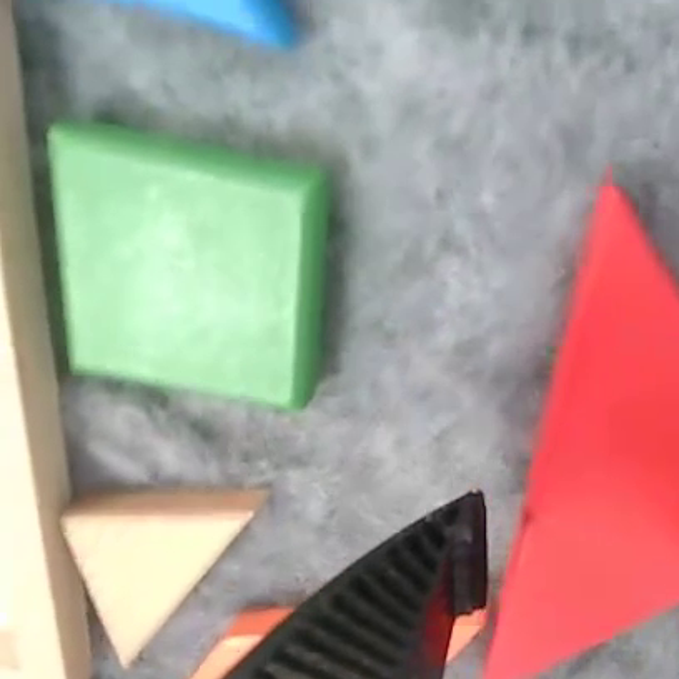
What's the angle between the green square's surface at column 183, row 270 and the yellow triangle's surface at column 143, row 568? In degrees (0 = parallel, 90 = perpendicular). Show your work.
Normal (right, down, forward): x=-0.22, y=0.47, z=-0.86
Other normal: x=-0.30, y=0.35, z=-0.89
Result: 8 deg
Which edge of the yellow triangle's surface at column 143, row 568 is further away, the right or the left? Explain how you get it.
Normal (right, down, forward): x=-0.30, y=0.35, z=-0.89
Result: the left edge
